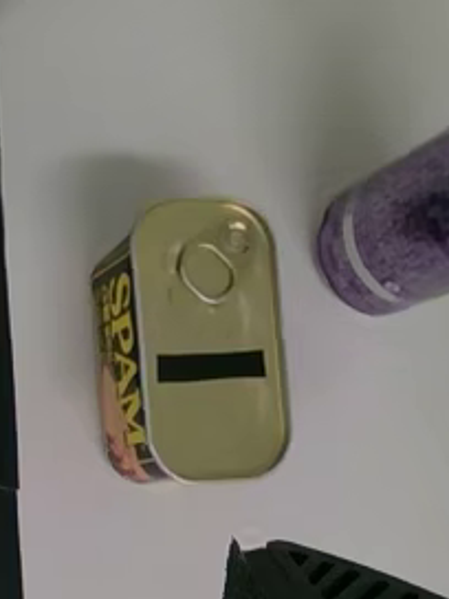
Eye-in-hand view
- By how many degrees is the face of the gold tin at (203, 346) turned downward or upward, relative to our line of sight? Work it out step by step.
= Normal (right, down, forward): x=0.43, y=-0.25, z=-0.87
Result: upward by 13°
